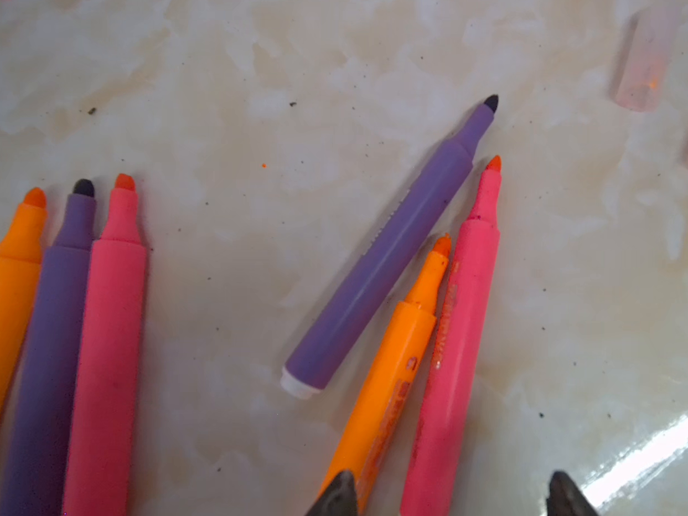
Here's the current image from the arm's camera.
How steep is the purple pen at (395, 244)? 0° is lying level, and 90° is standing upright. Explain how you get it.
Ends: upper (496, 95); lower (293, 395)
Axis, lower to upper (right, down, forward): (0.58, -0.81, 0.01)
Up: (-0.28, -0.22, -0.93)
Result: 0°
